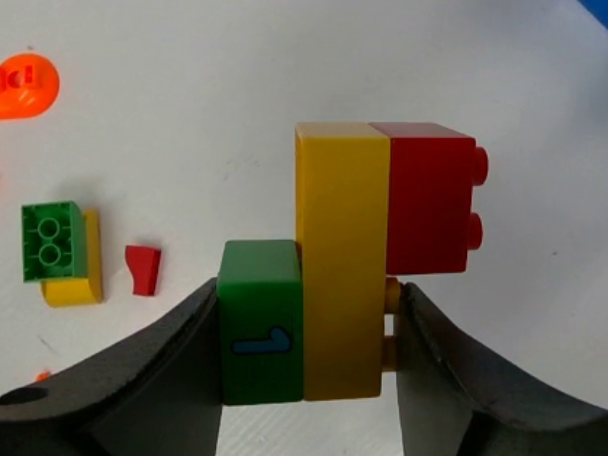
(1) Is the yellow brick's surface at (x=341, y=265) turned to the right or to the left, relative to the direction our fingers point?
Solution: To the right.
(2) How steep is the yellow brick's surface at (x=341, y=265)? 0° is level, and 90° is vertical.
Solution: 24°.
